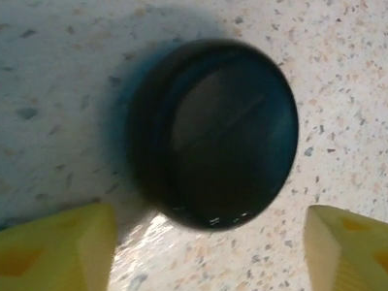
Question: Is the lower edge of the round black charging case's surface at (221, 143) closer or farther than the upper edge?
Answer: Farther.

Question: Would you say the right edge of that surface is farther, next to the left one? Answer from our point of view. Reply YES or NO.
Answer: YES

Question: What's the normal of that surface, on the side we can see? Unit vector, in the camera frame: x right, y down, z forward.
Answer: x=0.48, y=0.20, z=-0.85

